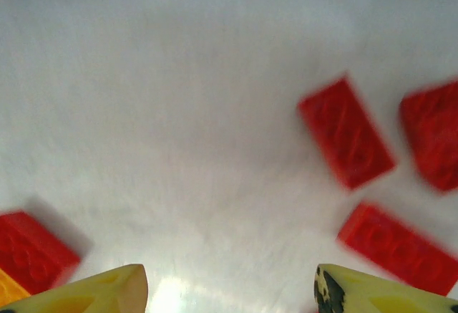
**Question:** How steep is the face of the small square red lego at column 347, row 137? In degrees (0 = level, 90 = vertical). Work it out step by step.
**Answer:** Normal (right, down, forward): [-0.12, -0.01, -0.99]
Up: [-0.11, -0.04, -0.99]
Result: 2°

